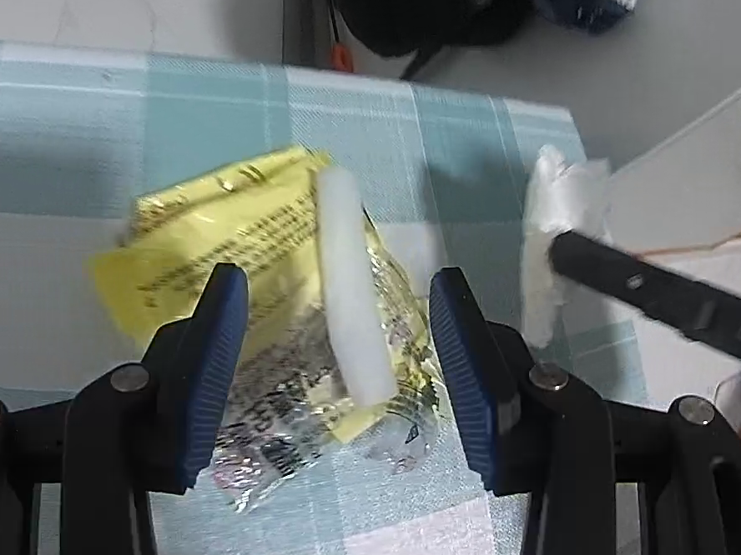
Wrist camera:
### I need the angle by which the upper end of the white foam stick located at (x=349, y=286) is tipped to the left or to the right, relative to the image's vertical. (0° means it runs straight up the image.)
To the left by 10°

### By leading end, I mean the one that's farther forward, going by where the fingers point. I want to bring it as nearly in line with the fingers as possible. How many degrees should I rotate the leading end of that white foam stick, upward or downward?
Turn it downward by 60°

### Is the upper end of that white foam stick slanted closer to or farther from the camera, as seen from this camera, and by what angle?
Closer to the camera by 1°

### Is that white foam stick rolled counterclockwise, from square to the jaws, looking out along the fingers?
Yes

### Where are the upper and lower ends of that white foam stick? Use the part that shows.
(x=328, y=164) and (x=370, y=407)

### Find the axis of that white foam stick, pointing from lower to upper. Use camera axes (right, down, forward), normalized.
x=-0.17, y=-0.98, z=0.00

